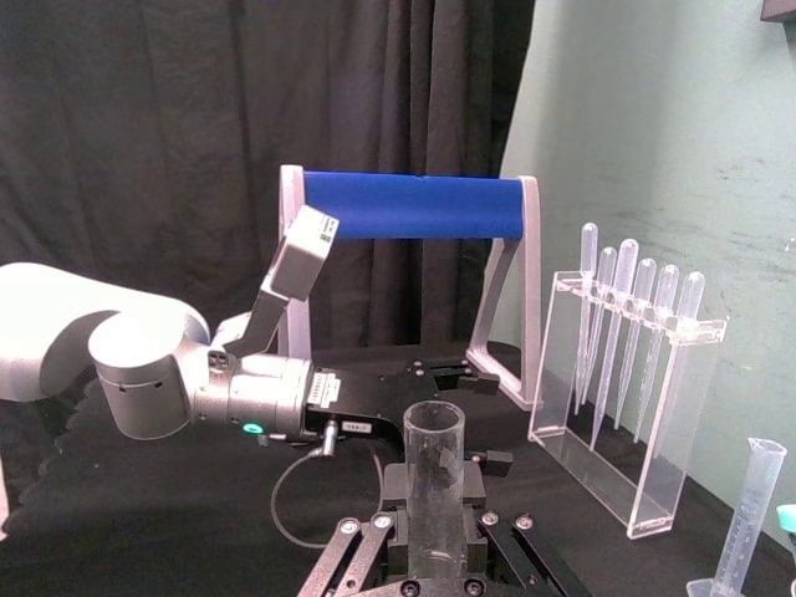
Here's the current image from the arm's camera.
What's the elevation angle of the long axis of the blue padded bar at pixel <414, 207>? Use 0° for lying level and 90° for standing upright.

3 degrees

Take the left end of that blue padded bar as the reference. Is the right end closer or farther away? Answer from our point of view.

Farther away

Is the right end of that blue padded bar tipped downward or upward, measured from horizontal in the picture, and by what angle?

3 degrees down

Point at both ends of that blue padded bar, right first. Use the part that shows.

<524, 214> and <304, 201>

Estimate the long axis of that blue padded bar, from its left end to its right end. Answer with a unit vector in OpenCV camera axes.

[0.94, -0.01, 0.34]

